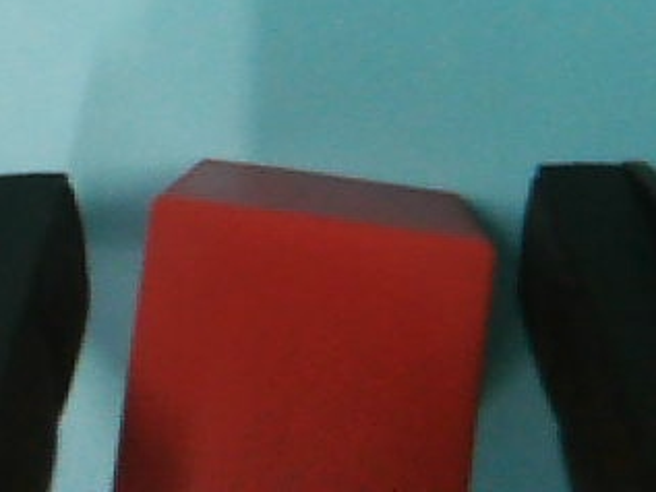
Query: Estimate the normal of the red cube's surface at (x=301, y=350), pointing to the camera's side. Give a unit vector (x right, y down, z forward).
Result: (-0.04, 0.17, -0.98)
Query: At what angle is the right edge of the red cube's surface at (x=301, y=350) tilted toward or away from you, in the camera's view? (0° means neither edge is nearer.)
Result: 4 deg toward me.
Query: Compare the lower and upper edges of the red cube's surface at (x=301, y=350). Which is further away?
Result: The lower edge.
